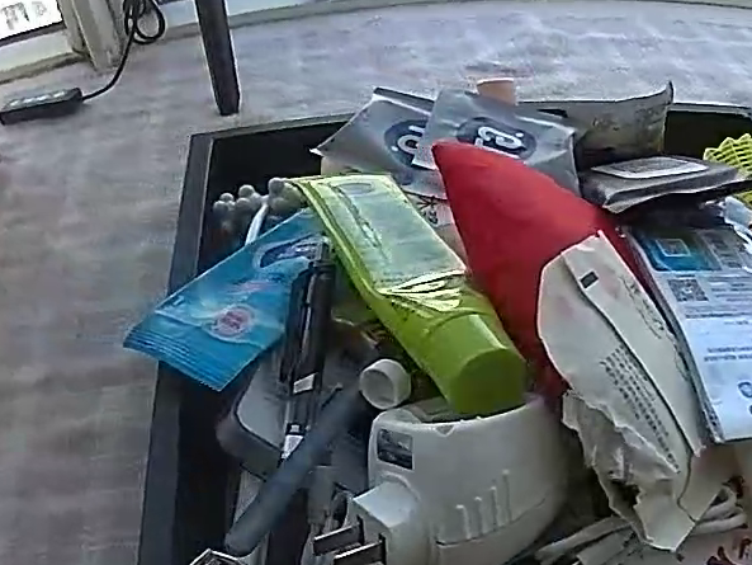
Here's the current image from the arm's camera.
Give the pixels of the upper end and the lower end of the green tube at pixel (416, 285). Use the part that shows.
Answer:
(323, 159) and (504, 414)
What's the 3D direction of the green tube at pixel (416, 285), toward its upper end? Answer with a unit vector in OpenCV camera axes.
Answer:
[-0.36, -0.56, 0.75]
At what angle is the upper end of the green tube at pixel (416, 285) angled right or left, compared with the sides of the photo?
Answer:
35° left
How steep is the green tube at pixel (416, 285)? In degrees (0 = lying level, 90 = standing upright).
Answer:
7°
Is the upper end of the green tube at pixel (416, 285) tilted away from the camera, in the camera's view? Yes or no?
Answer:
Yes
